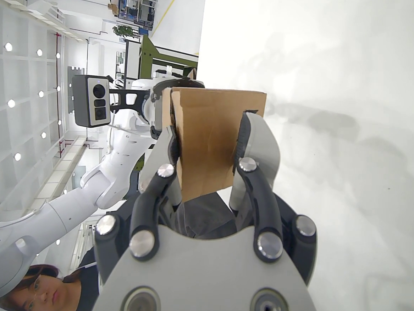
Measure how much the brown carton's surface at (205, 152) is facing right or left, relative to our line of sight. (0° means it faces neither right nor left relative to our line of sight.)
Right by 21 deg
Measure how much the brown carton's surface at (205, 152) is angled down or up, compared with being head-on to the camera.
Down by 25 deg
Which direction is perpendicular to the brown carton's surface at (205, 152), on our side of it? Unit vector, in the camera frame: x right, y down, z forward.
(0.34, 0.42, -0.84)
